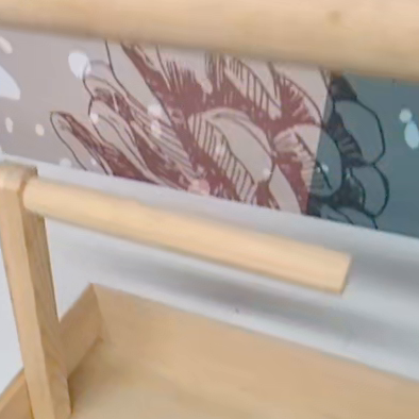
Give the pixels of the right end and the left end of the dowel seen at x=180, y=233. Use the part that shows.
x=346, y=279 and x=22, y=189
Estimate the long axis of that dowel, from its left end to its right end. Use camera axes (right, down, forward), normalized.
(0.93, 0.25, -0.28)
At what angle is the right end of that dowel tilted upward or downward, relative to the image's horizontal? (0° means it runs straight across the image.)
Down by 16 degrees.
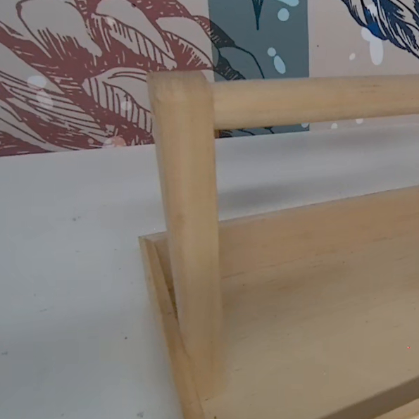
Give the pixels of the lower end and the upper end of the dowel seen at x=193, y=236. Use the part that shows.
x=207, y=398 and x=179, y=71
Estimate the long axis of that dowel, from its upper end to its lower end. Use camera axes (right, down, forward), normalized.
(0.04, 0.80, 0.61)
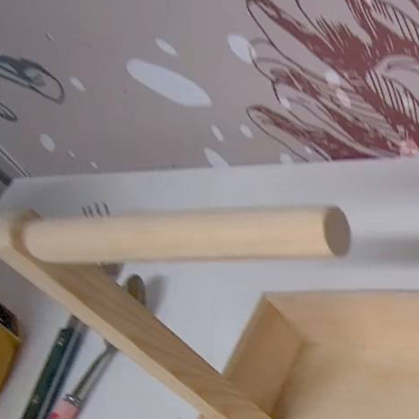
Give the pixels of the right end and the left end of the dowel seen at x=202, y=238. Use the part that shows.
x=350, y=232 and x=22, y=244
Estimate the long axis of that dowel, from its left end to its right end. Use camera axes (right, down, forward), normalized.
(0.70, -0.11, -0.70)
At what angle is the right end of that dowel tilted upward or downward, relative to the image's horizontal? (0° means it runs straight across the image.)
Up by 2 degrees.
